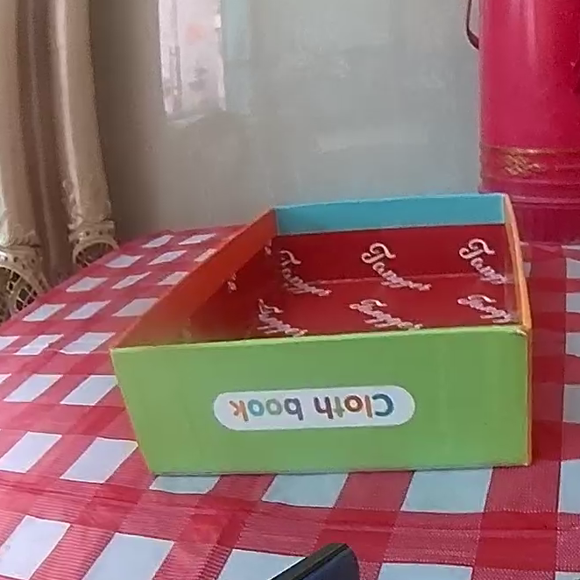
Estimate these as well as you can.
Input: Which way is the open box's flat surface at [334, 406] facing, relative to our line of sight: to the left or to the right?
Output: Left.
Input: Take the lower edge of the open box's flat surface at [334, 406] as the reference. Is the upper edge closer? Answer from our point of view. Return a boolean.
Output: True
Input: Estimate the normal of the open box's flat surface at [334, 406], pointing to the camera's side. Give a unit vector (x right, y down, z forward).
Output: x=-0.26, y=0.39, z=-0.89
